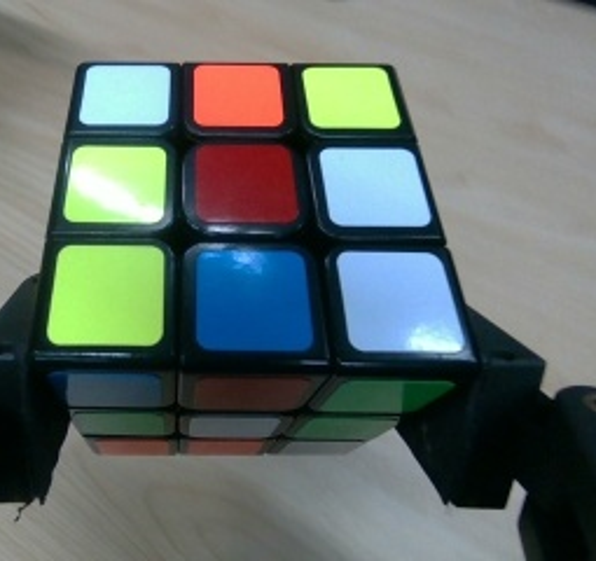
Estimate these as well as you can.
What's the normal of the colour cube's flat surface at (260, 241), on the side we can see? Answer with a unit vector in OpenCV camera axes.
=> x=0.20, y=-0.44, z=-0.88
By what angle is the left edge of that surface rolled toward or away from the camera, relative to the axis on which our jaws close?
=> away from the camera by 1 degree
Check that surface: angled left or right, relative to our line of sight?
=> right
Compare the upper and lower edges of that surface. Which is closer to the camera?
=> the lower edge
